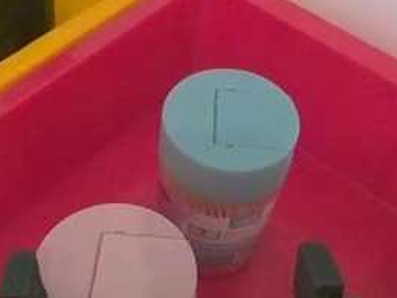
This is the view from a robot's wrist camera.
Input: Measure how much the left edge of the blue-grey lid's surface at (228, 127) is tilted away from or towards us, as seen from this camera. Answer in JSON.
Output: {"direction": "towards", "degrees": 8}
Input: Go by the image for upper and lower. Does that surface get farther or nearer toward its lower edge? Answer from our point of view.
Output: Nearer
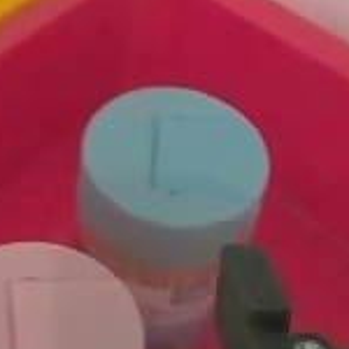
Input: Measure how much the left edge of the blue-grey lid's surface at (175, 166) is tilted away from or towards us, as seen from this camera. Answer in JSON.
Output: {"direction": "towards", "degrees": 8}
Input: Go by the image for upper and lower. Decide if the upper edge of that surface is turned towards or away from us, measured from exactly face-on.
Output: Away
